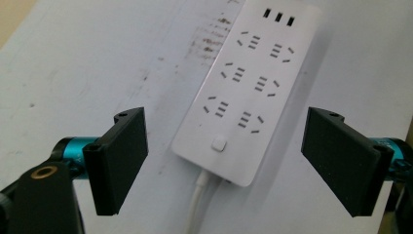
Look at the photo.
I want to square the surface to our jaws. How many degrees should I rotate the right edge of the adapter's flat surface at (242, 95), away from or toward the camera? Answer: turn it 4 degrees away from the camera
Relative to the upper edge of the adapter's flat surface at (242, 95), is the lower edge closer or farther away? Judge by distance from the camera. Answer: closer
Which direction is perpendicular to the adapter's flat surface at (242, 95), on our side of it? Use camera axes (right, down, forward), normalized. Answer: x=-0.07, y=-0.24, z=-0.97
